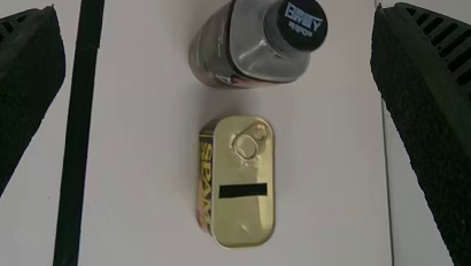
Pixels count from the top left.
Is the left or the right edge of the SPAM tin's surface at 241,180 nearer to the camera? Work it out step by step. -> Normal (right, down, forward): [0.34, 0.02, -0.94]
Result: The left edge.
